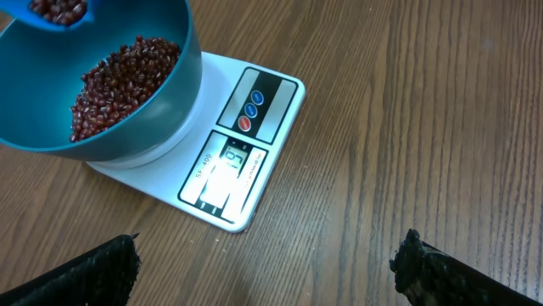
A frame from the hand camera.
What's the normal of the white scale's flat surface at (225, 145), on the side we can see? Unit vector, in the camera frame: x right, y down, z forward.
(-0.10, -0.35, -0.93)

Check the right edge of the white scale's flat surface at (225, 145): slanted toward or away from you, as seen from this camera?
toward me

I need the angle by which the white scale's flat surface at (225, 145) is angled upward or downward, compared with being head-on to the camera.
upward by 23°

